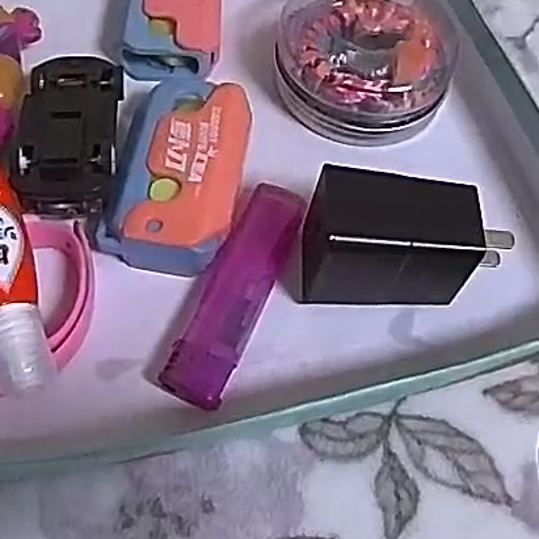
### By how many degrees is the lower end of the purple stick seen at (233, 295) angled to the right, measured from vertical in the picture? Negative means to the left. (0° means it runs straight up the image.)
-26

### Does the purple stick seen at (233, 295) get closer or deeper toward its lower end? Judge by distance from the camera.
Closer

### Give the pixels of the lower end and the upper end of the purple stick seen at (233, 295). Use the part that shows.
(181, 400) and (285, 188)

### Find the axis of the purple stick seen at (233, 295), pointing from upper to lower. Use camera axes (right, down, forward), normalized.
(-0.37, 0.79, -0.49)

